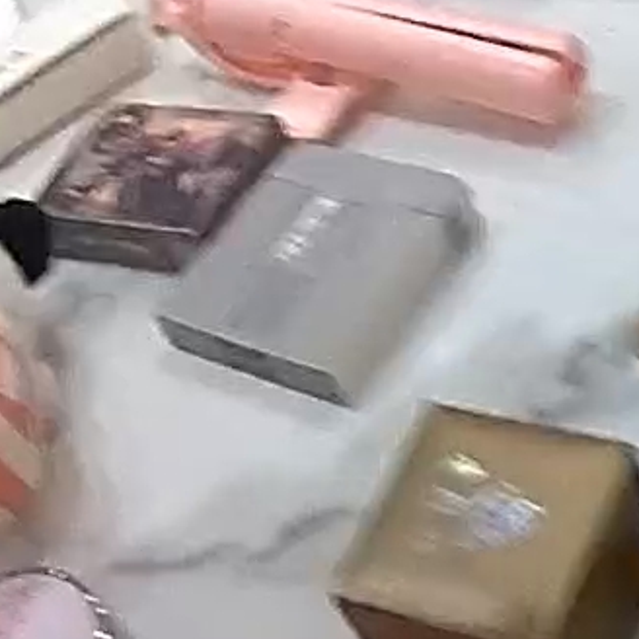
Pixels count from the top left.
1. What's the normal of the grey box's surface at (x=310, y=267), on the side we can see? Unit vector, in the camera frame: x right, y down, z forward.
[-0.38, -0.65, -0.66]
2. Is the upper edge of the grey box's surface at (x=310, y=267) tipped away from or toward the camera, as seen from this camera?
away
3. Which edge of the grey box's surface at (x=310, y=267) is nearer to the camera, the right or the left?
right
